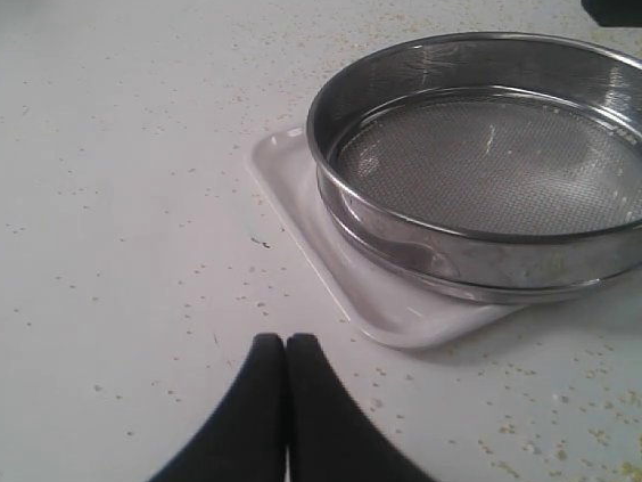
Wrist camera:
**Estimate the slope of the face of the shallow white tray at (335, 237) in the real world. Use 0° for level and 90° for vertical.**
1 degree

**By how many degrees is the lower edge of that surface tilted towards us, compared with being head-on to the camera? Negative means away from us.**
45

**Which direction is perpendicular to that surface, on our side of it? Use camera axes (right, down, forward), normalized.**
[-0.01, -0.70, -0.71]

